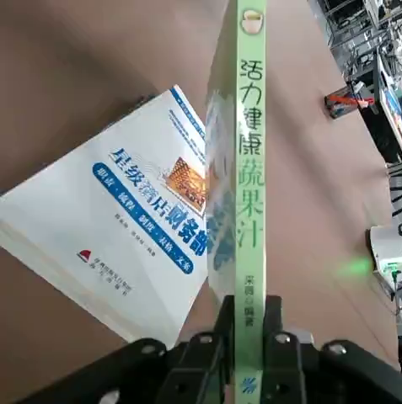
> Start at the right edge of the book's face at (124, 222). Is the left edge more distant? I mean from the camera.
No.
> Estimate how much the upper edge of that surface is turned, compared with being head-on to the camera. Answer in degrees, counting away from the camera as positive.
17
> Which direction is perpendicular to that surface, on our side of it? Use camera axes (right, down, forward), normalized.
(0.67, -0.29, -0.68)
